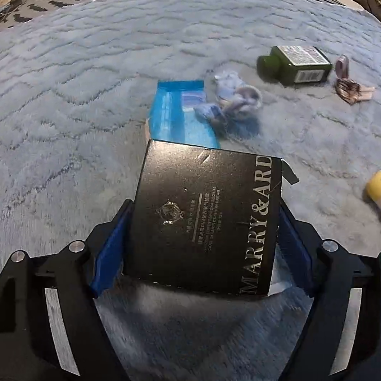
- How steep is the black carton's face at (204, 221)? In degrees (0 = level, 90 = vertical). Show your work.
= Normal (right, down, forward): (-0.04, -0.19, -0.98)
Up: (0.00, -0.44, -0.90)
Result: 15 degrees.
